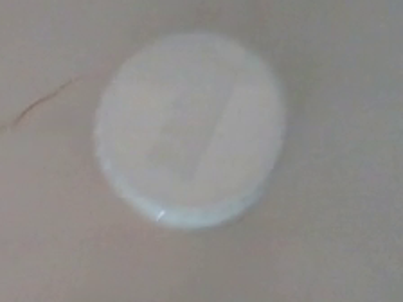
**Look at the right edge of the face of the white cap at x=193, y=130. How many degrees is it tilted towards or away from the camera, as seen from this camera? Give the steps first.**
Normal (right, down, forward): x=-0.05, y=-0.10, z=-0.99
Result: Towards by 3 degrees.

